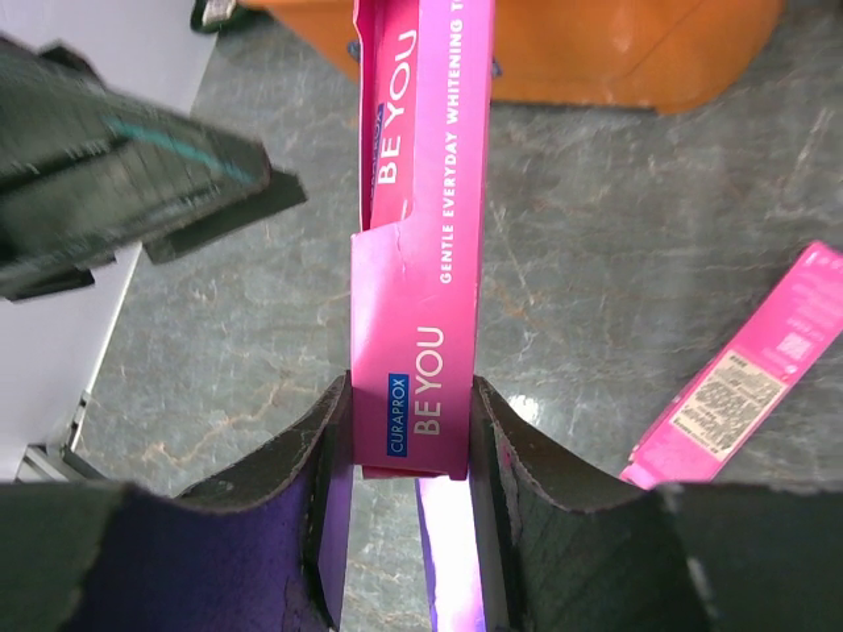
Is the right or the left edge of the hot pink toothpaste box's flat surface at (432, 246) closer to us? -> Right
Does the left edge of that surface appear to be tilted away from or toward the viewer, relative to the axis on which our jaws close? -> Away
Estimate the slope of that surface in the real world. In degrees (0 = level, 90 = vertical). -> 26°
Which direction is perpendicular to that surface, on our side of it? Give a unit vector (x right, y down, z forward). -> [-0.16, 0.12, -0.98]
